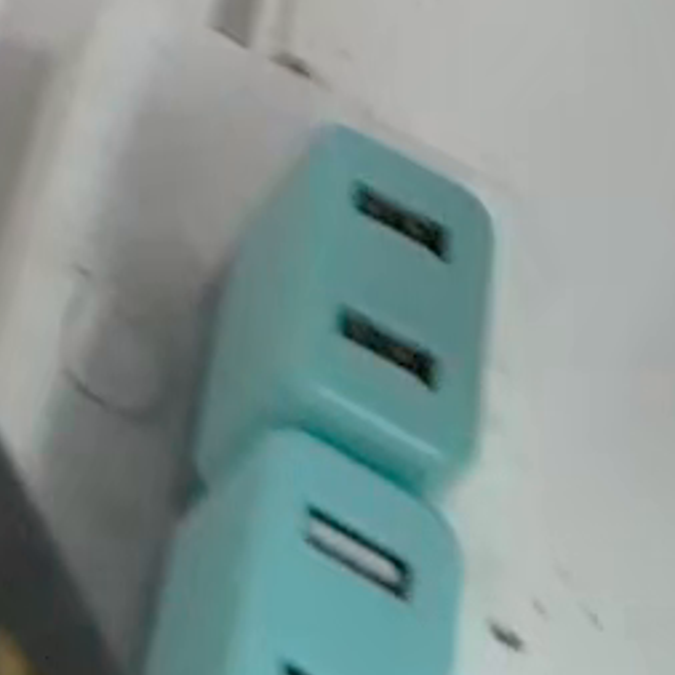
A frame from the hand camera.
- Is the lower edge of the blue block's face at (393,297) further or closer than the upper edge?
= Closer
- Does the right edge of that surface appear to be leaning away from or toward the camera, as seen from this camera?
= Away
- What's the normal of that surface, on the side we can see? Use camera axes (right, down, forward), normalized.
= [0.40, -0.44, -0.80]
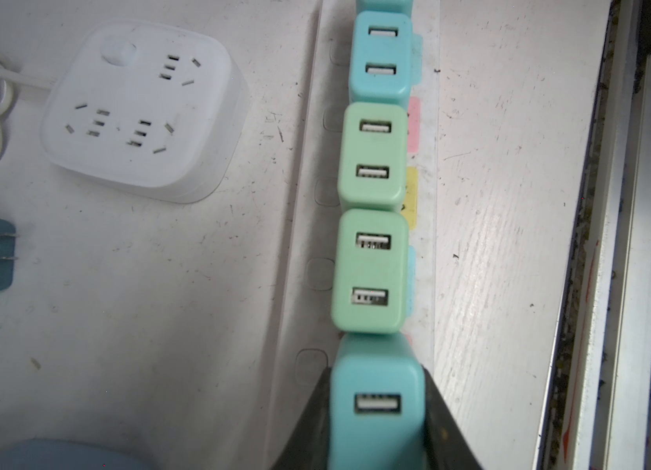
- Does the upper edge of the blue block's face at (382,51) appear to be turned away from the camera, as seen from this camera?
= Yes
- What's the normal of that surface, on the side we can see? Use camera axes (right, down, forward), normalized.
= [-0.12, -0.22, -0.97]
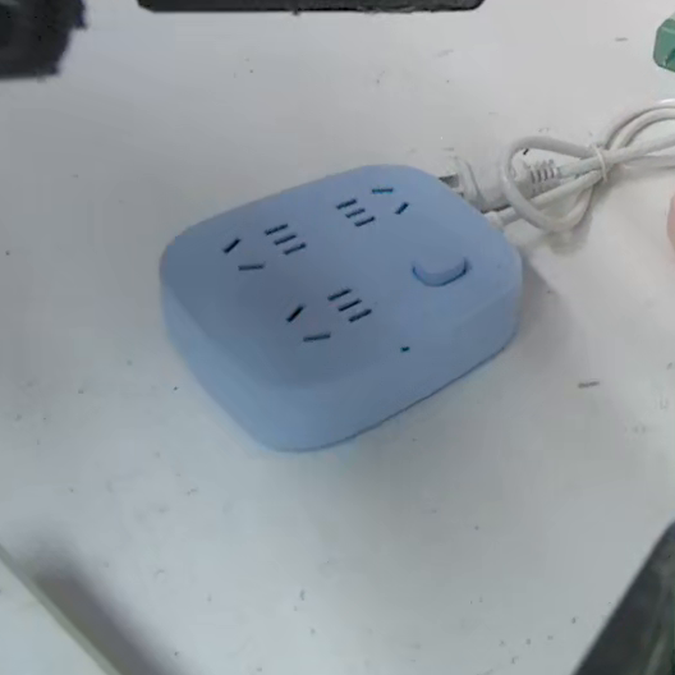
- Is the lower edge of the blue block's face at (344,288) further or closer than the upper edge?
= Closer
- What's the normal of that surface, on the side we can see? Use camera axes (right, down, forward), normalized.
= [-0.07, -0.70, -0.71]
